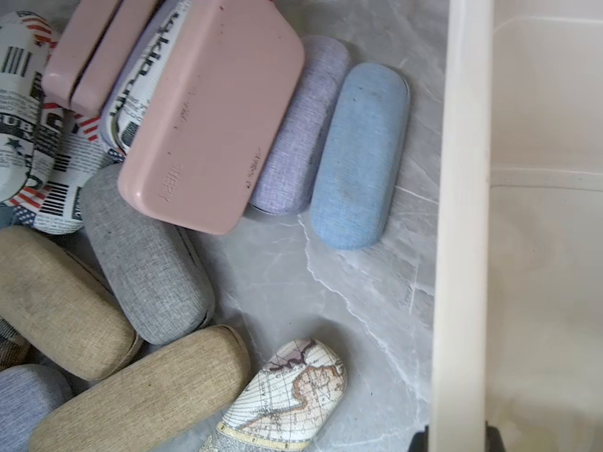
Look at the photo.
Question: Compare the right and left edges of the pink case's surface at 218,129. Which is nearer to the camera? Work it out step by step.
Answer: Normal (right, down, forward): (0.63, 0.28, -0.73)
Result: left

